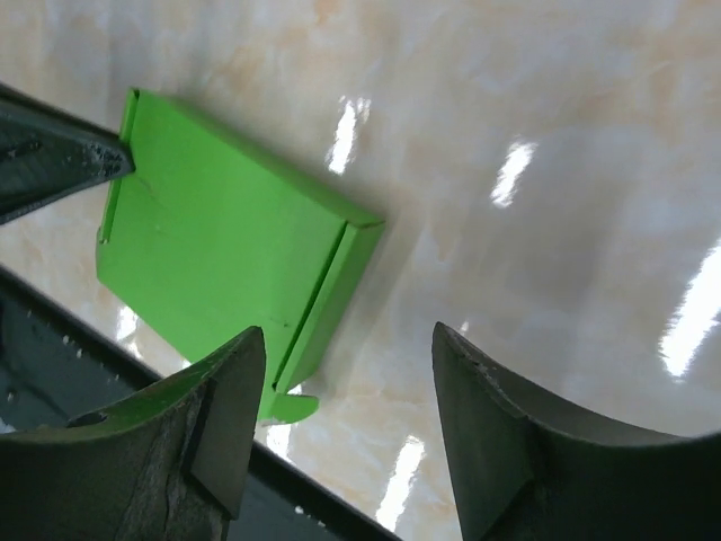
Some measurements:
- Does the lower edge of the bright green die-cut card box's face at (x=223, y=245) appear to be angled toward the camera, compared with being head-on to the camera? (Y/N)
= N
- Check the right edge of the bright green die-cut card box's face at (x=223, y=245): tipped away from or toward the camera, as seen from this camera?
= toward
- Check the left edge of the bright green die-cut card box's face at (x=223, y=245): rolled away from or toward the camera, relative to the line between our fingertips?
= away
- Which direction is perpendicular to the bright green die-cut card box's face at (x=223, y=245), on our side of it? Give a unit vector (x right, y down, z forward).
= [-0.46, 0.16, -0.87]
